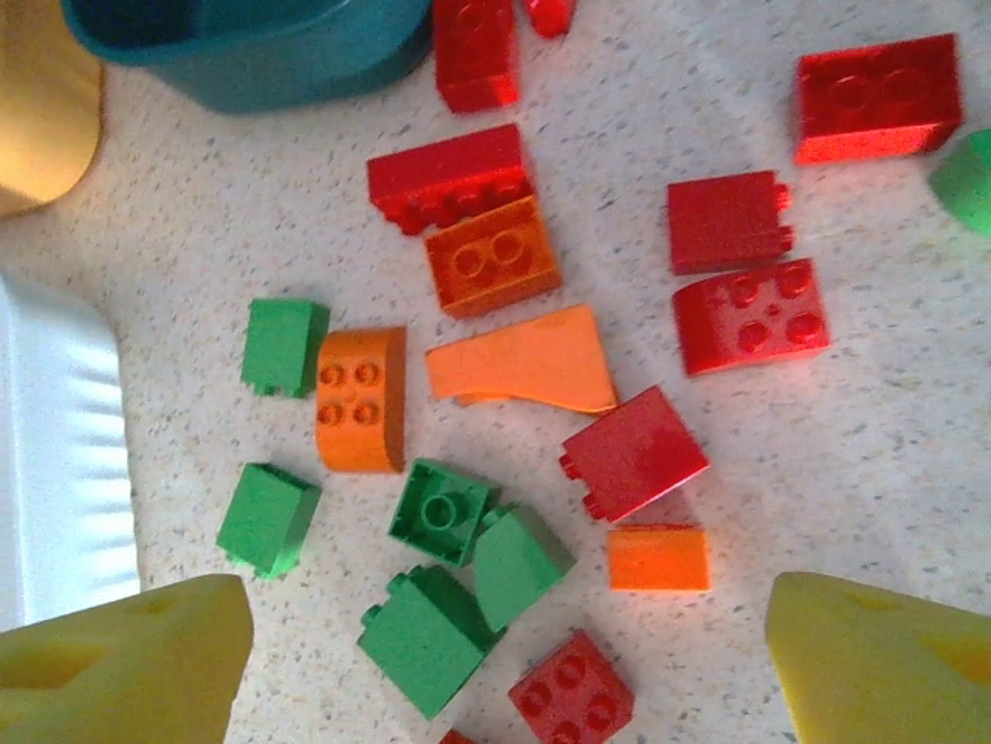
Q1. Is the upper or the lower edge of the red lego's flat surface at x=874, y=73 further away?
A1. Upper

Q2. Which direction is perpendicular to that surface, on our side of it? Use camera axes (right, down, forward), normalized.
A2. x=-0.34, y=-0.15, z=-0.93

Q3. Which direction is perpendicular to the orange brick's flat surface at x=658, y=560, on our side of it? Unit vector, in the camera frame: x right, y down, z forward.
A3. x=-0.30, y=-0.16, z=-0.94

